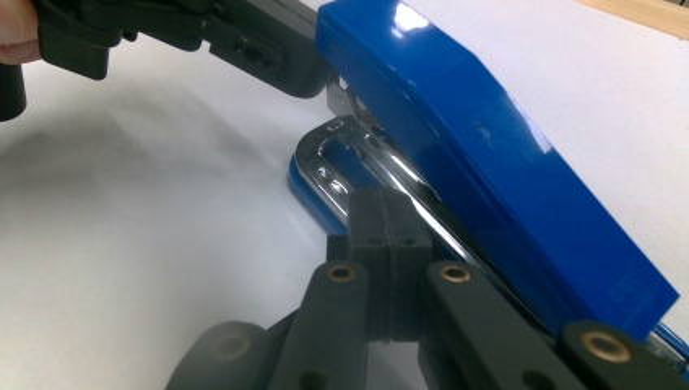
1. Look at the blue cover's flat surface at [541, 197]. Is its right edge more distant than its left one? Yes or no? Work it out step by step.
Normal (right, down, forward): x=0.11, y=-0.35, z=-0.93
Result: Yes
